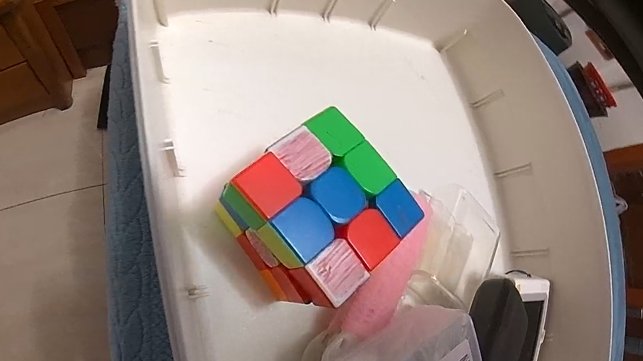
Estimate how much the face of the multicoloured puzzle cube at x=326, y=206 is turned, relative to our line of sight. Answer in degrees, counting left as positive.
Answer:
-24
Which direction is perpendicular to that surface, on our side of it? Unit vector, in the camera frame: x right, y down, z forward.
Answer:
(0.38, -0.33, -0.86)
